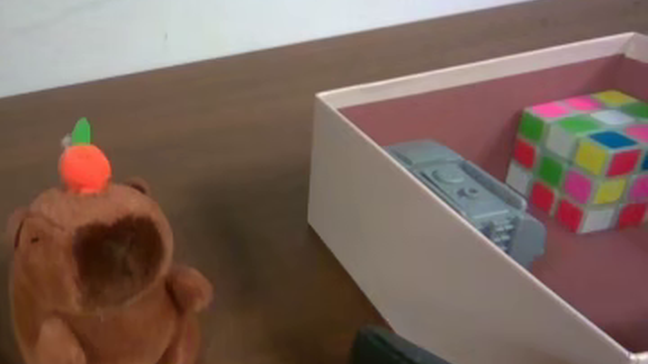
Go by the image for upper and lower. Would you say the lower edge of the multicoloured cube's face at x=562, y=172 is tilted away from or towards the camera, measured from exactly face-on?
away

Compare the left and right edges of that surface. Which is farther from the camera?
left

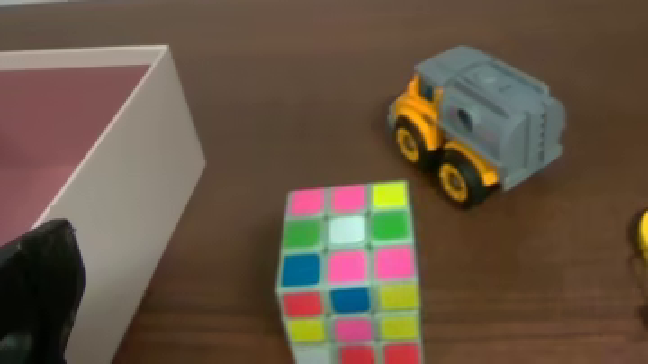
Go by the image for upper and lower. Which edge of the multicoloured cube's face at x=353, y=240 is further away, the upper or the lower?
upper

